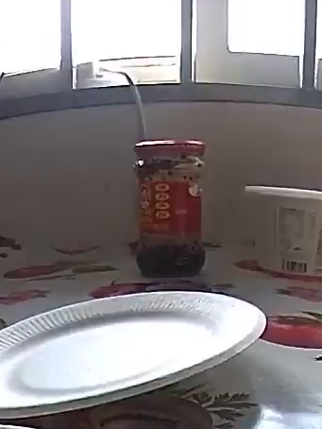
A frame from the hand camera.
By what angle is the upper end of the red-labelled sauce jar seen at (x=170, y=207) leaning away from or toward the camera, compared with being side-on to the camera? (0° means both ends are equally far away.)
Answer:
5 deg toward the camera
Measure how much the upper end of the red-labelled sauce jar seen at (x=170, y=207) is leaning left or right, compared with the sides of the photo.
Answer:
0 deg
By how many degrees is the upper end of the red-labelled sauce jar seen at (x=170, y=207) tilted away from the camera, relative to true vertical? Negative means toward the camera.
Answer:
0
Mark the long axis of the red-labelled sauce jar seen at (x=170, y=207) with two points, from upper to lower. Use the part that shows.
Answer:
(x=169, y=140) and (x=170, y=276)
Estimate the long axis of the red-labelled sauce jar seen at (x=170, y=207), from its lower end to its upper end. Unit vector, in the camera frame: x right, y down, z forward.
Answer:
(-0.02, -0.99, -0.10)
